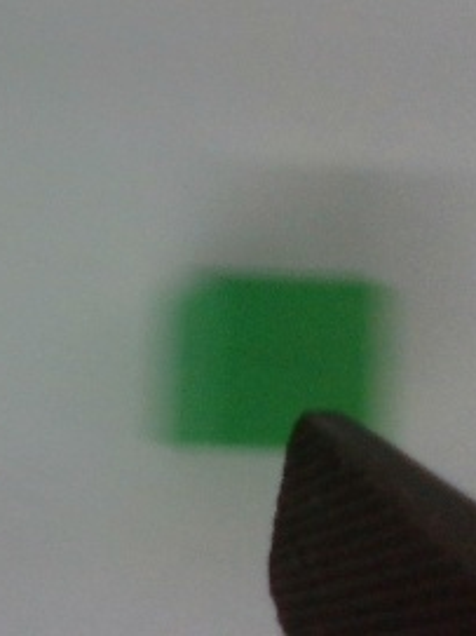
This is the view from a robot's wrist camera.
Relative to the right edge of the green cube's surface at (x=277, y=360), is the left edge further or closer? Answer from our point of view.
closer
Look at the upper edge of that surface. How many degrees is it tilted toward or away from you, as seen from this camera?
away from me by 5°
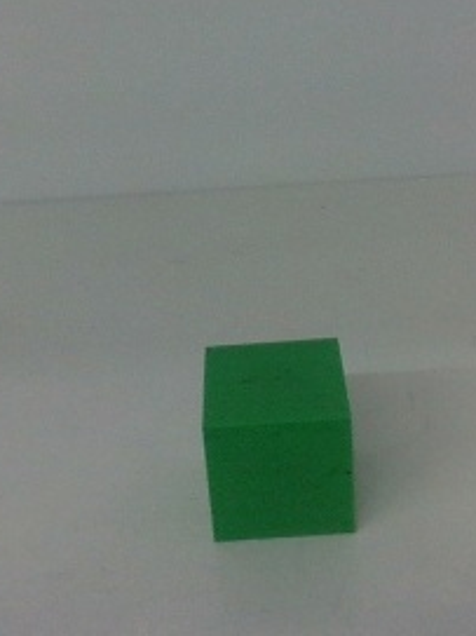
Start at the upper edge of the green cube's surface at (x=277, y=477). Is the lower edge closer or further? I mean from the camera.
further
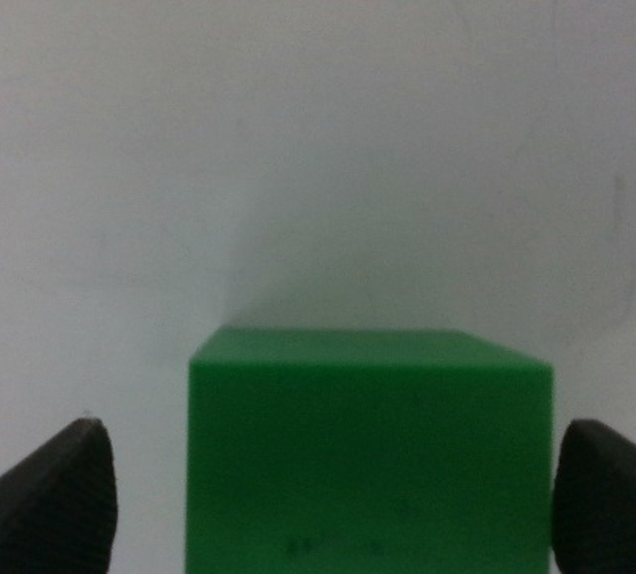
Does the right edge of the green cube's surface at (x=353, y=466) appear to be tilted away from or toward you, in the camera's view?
away from me
